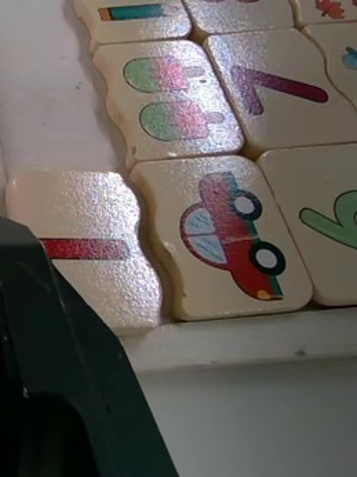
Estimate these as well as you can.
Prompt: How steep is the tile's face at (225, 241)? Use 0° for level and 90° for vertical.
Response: 3 degrees

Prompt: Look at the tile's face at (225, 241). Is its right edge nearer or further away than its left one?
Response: Further away

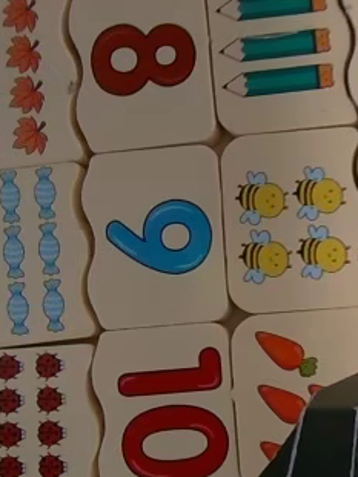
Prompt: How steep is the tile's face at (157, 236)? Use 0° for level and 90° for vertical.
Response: 1 degree

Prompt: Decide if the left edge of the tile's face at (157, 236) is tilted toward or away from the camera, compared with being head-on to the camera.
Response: Away

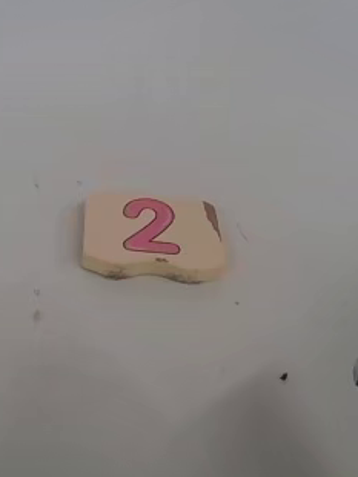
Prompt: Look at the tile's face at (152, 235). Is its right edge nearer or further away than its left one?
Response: Further away

